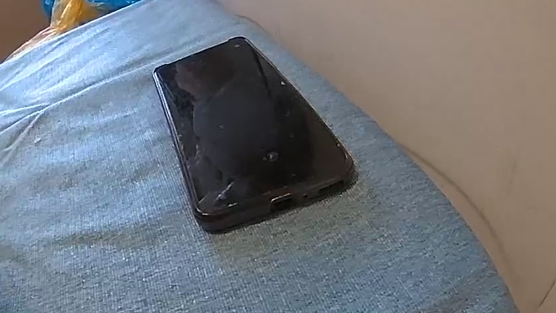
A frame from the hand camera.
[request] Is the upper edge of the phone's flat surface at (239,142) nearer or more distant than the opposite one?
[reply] More distant.
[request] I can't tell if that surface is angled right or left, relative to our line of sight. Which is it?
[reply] Left.
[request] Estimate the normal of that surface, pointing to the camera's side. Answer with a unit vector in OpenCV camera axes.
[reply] (-0.16, -0.74, -0.65)
